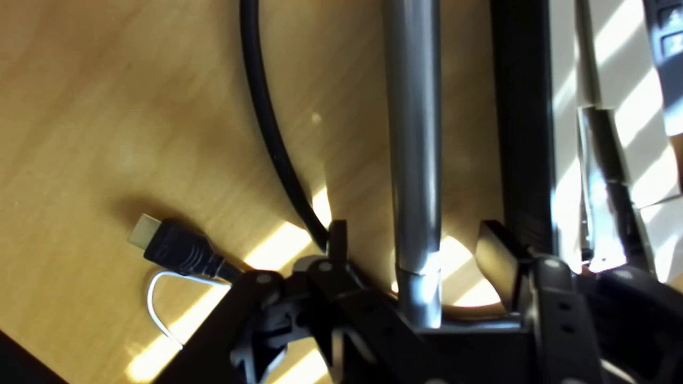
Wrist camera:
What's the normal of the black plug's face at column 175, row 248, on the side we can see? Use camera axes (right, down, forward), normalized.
x=0.08, y=-0.15, z=-0.98

